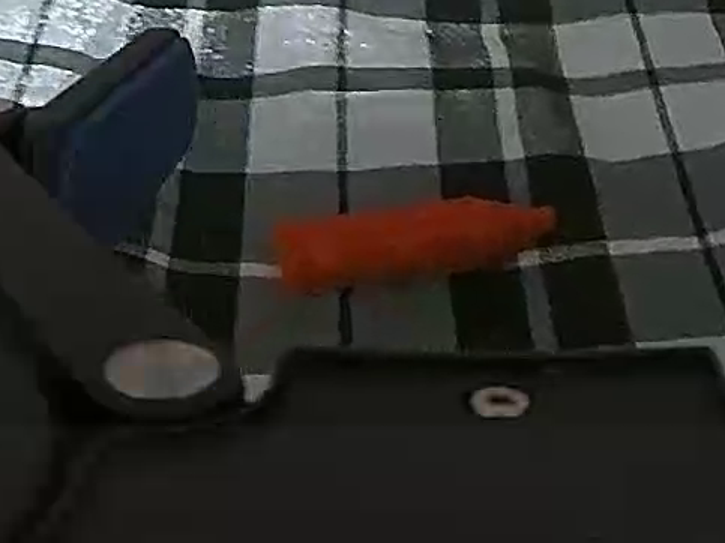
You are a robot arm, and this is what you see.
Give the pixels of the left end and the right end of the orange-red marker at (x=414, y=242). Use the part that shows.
(x=272, y=256) and (x=557, y=223)

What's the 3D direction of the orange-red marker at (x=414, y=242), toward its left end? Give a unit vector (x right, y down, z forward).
x=-0.99, y=0.12, z=-0.04

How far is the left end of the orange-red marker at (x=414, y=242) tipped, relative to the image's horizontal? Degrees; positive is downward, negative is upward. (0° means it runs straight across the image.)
7

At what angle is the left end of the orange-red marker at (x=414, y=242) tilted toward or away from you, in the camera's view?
5 degrees toward

